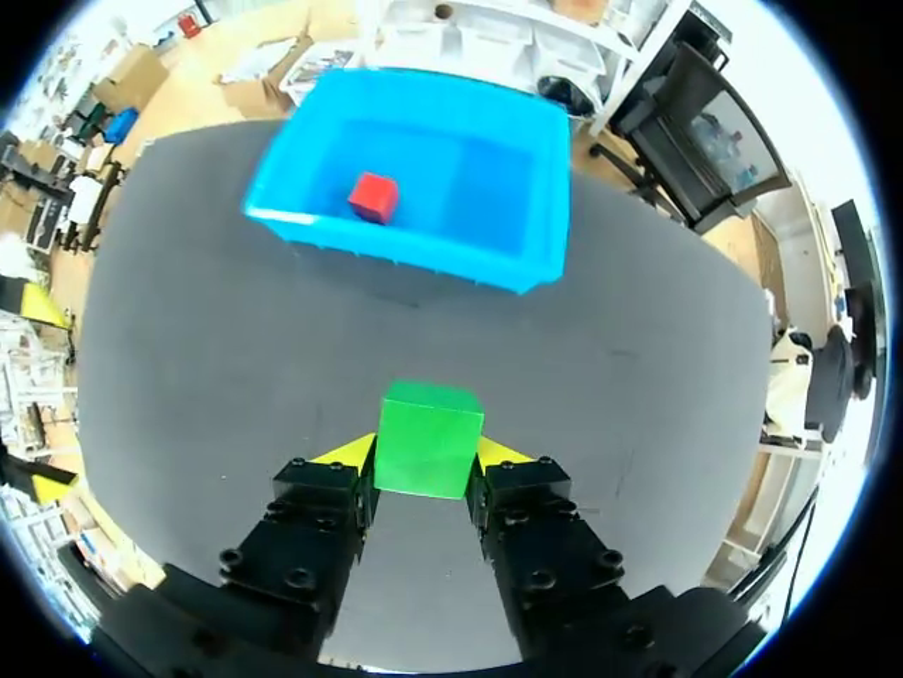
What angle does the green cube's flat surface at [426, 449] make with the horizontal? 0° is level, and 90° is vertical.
9°
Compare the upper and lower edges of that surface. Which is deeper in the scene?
the lower edge
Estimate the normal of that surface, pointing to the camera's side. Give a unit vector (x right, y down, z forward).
(0.06, 0.10, -0.99)
